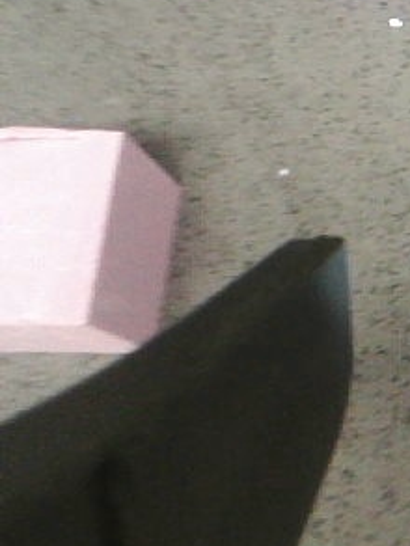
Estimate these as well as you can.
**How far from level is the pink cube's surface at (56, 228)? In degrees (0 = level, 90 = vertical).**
1°

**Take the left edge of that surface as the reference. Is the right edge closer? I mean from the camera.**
yes

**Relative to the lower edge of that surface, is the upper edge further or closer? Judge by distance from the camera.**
further

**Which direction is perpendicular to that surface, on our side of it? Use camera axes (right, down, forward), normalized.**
(-0.27, -0.22, -0.94)

